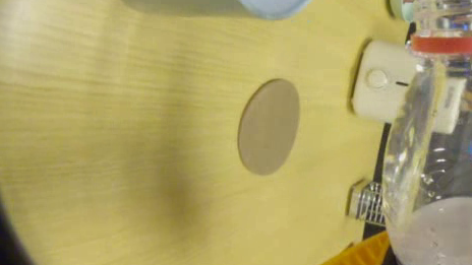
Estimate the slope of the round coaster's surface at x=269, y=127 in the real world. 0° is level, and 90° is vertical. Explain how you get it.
Normal (right, down, forward): [0.73, 0.23, -0.64]
Up: [0.73, 0.23, -0.64]
Result: 0°
